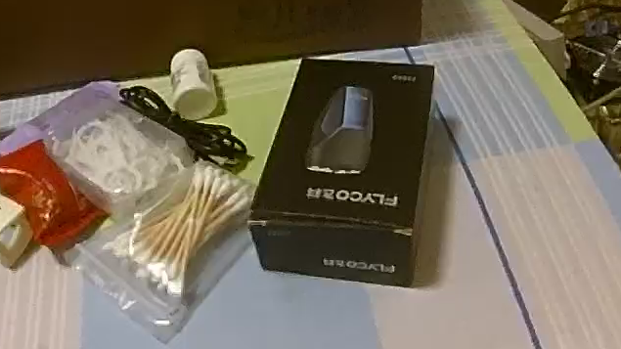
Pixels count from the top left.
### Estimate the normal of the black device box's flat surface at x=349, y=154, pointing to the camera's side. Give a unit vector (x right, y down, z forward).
x=-0.09, y=-0.71, z=-0.70

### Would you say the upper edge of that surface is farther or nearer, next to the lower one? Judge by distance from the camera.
farther

